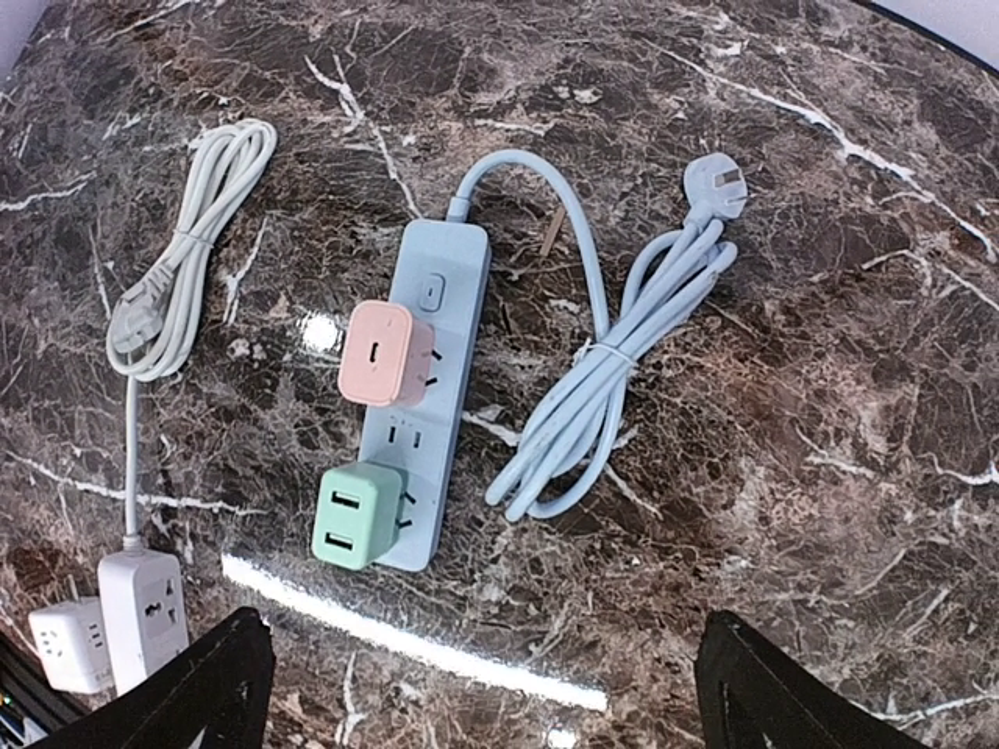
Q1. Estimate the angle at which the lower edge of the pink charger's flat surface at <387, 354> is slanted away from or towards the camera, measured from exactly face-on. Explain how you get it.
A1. Normal (right, down, forward): (-0.11, -0.08, -0.99)
Result: towards by 7 degrees

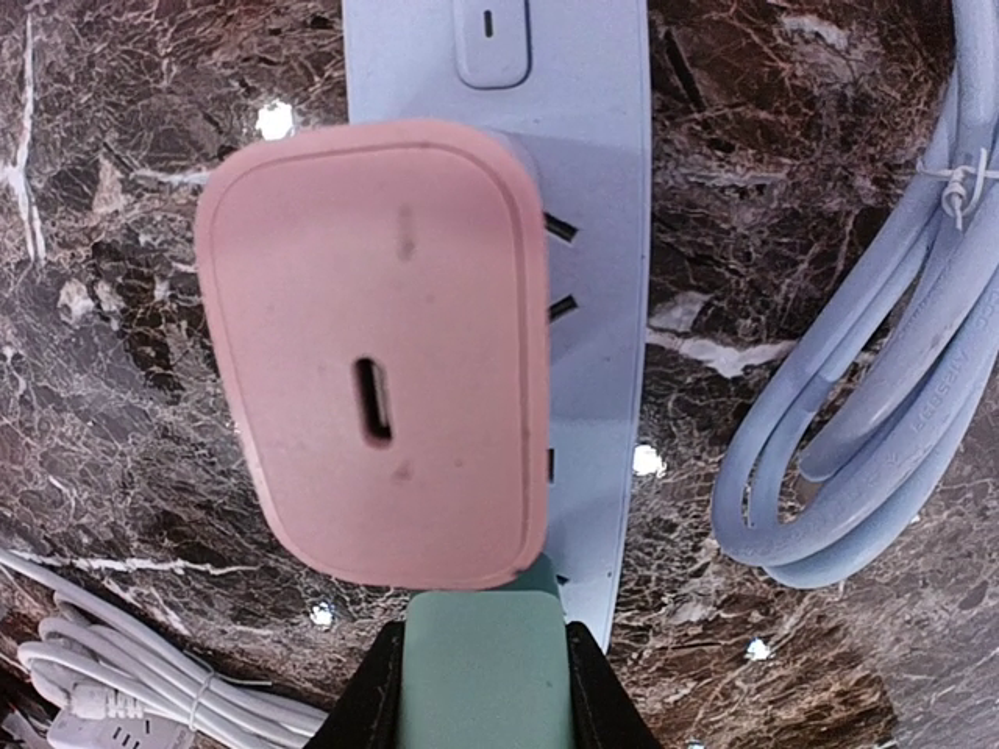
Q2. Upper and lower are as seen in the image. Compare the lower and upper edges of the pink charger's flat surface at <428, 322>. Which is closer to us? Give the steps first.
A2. Normal (right, down, forward): (-0.07, 0.43, -0.90)
Result: upper

